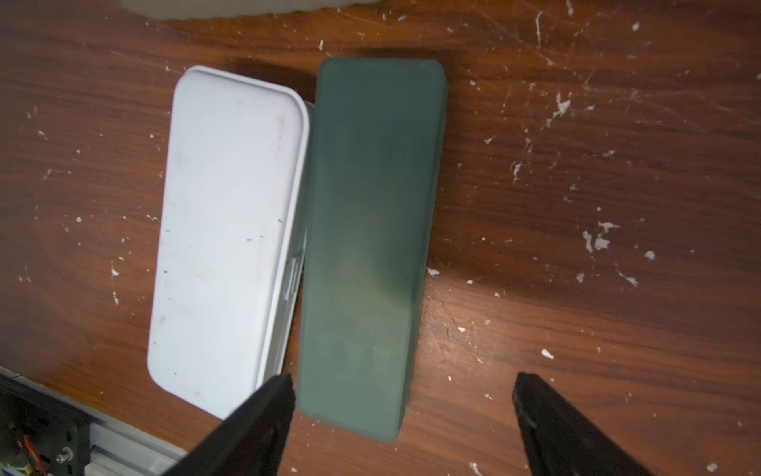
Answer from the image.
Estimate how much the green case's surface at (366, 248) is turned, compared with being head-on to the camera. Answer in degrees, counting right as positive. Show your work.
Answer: Normal (right, down, forward): x=-0.25, y=0.10, z=-0.96
Result: -18
